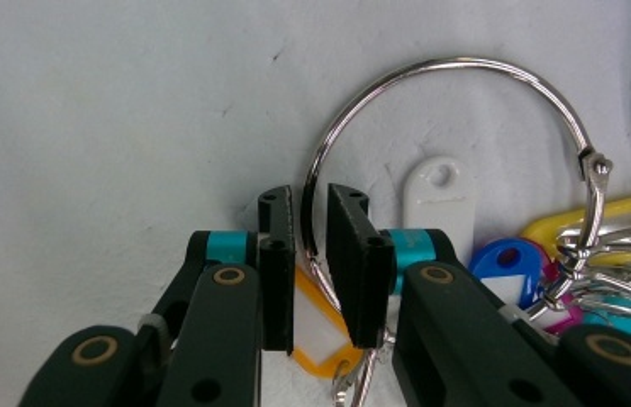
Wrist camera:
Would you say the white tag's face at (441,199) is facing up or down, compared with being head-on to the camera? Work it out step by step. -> Normal (right, down, forward): [0.18, 0.23, -0.95]
Result: Down
